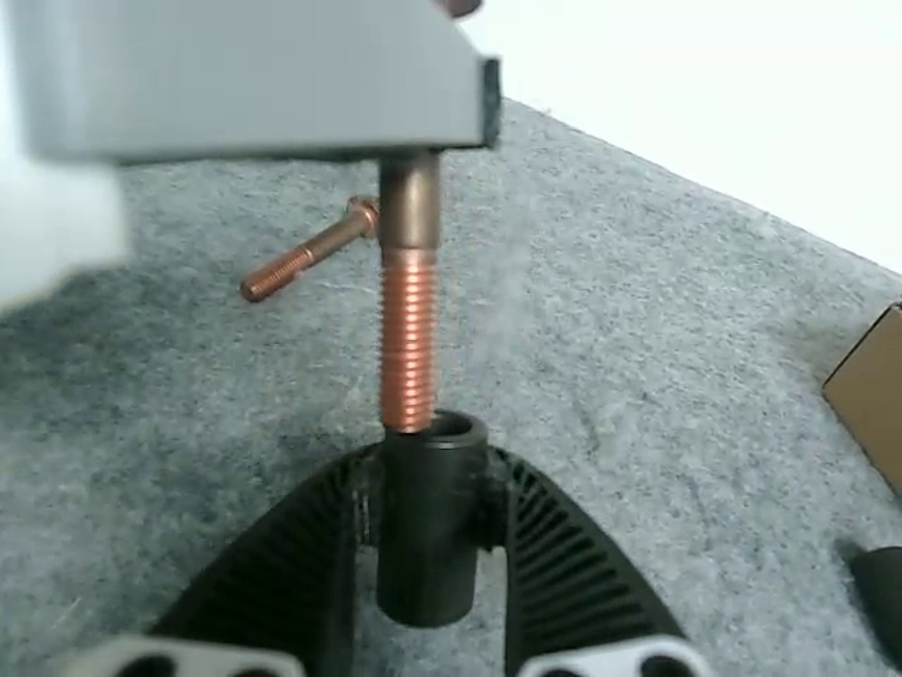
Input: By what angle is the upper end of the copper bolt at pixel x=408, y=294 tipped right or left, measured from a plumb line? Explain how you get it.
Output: Ends: upper x=409, y=152; lower x=407, y=432
Axis, lower to upper (right, down, forward): (0.03, -0.95, -0.30)
Up: (0.21, -0.72, -0.67)
Result: 12 deg left
